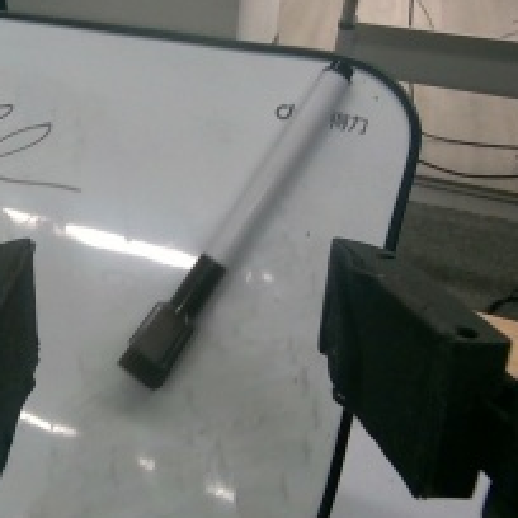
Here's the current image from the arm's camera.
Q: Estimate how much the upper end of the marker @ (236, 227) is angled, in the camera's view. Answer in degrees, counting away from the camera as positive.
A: 10
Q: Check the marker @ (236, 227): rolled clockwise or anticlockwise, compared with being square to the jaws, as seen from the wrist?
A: clockwise
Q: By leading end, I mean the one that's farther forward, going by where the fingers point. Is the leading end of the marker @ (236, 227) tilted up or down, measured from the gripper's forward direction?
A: up
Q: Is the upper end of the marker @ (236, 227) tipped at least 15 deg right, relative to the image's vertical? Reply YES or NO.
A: YES
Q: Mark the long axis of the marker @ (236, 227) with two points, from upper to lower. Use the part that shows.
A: (345, 63) and (135, 378)
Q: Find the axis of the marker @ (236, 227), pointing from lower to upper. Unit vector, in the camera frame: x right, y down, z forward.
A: x=0.54, y=-0.83, z=0.14
